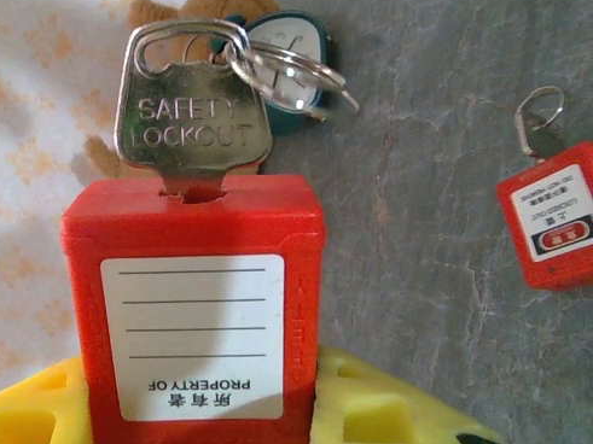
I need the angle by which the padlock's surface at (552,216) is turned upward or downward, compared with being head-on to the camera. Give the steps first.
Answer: Normal (right, down, forward): x=-0.85, y=-0.11, z=-0.52
Result: 8° up.
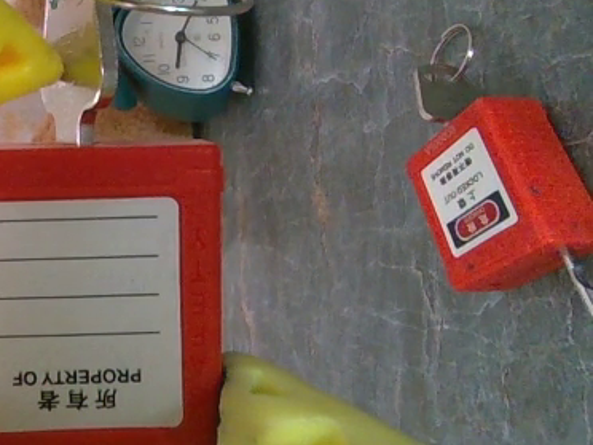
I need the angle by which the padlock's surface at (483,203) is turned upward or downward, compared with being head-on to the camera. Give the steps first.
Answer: Normal (right, down, forward): x=-0.89, y=0.03, z=-0.46
Result: 2° down.
